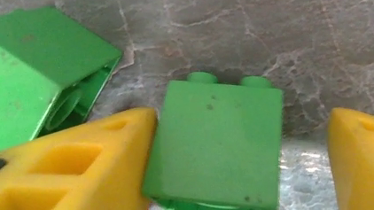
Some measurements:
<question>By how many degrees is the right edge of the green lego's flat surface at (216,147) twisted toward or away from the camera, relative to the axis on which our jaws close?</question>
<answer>1° toward</answer>
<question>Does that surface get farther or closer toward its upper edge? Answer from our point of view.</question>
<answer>farther</answer>
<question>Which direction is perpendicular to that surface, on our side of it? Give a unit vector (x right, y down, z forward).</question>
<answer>(-0.15, -0.32, -0.93)</answer>
